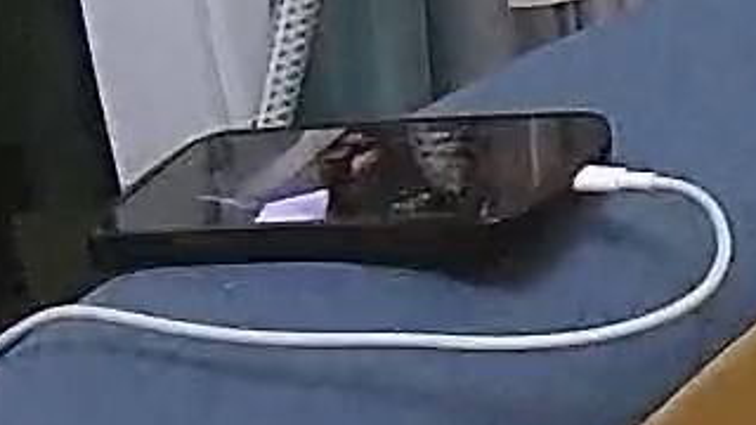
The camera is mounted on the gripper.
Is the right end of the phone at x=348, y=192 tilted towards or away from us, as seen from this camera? Towards us
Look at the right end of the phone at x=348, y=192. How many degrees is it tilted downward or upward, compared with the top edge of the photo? Upward by 5°
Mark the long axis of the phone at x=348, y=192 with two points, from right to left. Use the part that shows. x=608, y=173 and x=92, y=219
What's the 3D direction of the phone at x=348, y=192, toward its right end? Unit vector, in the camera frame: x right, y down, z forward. x=0.90, y=-0.03, z=-0.44
